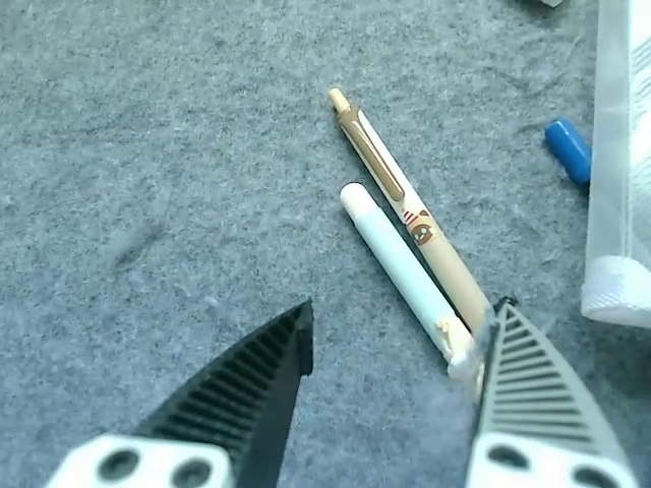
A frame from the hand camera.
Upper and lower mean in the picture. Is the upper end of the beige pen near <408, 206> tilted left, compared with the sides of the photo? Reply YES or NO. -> YES
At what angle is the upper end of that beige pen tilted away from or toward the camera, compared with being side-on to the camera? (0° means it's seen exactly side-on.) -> away by 15°
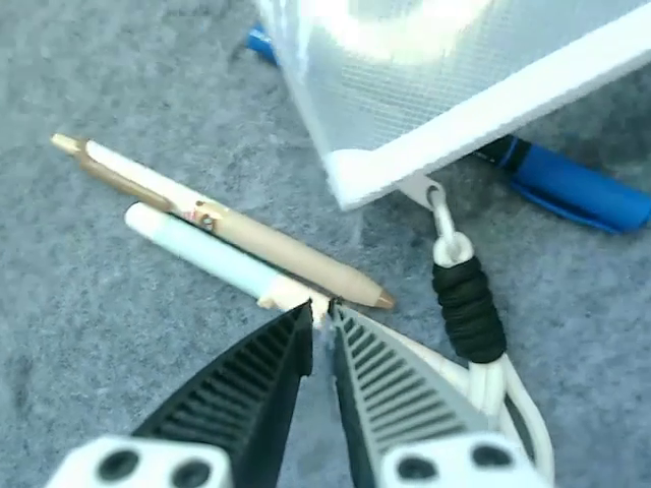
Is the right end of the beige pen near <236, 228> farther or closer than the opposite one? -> closer
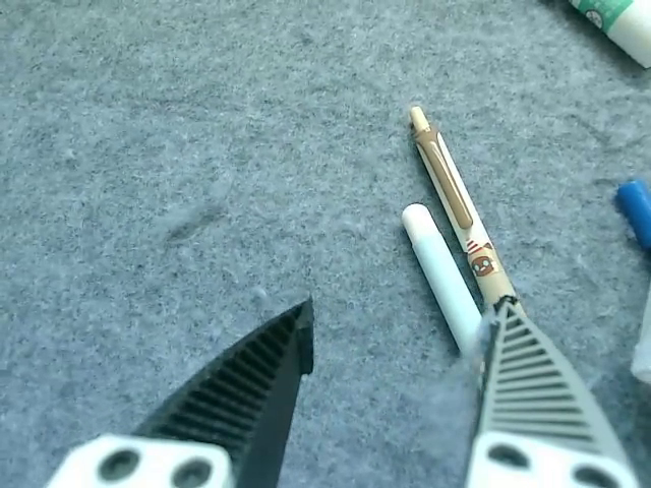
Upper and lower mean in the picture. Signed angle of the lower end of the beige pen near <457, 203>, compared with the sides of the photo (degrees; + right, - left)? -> 24
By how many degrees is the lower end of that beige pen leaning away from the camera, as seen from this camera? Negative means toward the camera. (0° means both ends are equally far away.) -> -17
